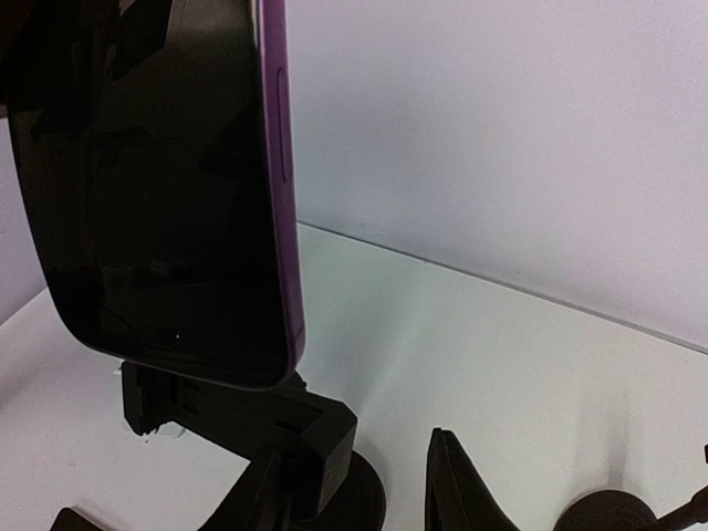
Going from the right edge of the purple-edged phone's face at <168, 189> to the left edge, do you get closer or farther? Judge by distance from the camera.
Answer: farther
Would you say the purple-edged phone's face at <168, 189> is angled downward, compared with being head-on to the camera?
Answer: yep
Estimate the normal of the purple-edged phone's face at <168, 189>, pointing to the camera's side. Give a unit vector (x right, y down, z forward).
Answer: [-0.18, 0.39, -0.90]
